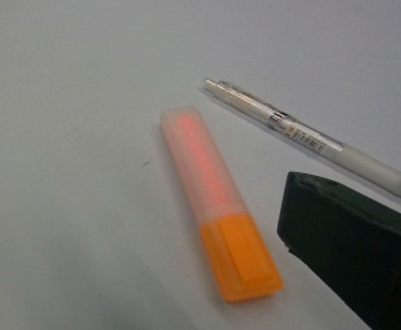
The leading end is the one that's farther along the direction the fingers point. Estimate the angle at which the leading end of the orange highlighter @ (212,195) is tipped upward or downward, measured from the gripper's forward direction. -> up by 35 degrees
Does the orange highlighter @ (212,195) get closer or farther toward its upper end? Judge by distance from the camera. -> farther
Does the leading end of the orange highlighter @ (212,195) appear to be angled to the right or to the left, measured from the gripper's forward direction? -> left
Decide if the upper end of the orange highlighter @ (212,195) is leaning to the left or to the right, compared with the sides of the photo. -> left
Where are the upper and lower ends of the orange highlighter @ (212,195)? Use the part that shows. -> (173,106) and (256,297)
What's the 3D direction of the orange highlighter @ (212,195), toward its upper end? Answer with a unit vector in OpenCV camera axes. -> x=-0.33, y=-0.79, z=0.52
